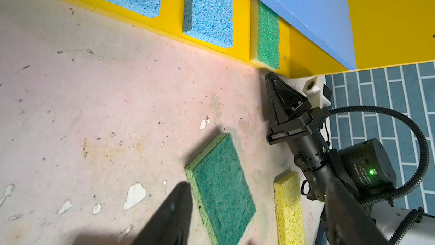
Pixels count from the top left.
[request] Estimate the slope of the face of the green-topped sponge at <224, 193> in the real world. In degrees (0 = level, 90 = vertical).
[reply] 1 deg
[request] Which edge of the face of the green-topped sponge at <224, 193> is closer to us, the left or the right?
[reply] the left edge
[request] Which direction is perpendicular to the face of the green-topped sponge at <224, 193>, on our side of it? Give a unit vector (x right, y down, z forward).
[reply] (0.74, -0.01, -0.67)
